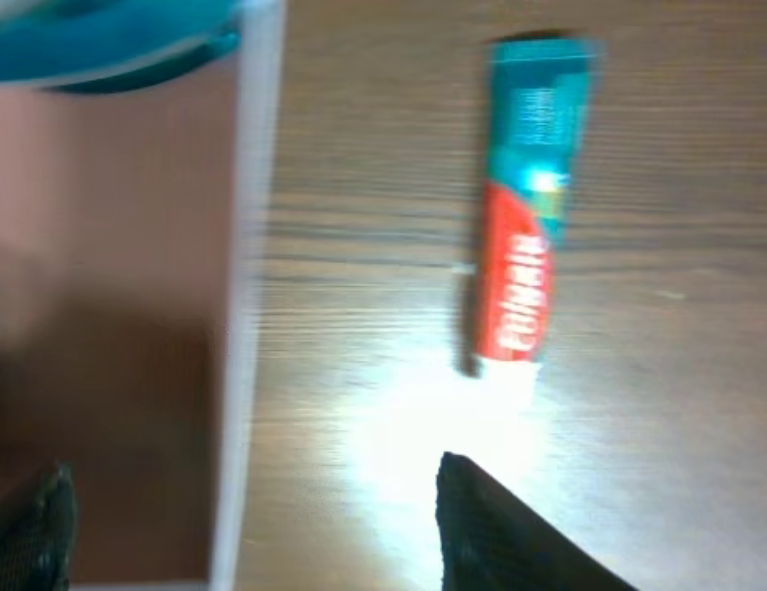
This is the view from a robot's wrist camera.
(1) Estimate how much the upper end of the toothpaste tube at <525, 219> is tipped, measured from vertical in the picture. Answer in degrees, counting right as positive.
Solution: 7
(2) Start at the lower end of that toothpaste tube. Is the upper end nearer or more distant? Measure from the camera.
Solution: Nearer.
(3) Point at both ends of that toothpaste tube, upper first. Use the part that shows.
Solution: <548, 37> and <504, 383>
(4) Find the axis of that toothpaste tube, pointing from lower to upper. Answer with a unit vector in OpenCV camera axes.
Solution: (0.05, -0.96, -0.27)
